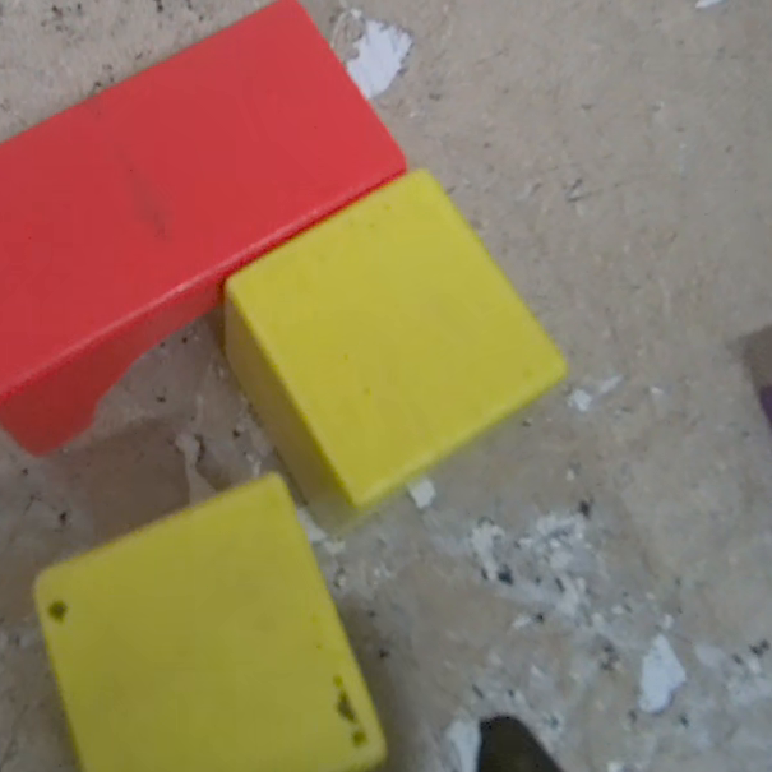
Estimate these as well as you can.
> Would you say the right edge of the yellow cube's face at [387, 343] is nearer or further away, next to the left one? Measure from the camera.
Further away
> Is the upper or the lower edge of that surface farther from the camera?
Upper
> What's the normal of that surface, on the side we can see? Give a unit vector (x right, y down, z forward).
[0.15, -0.25, -0.96]
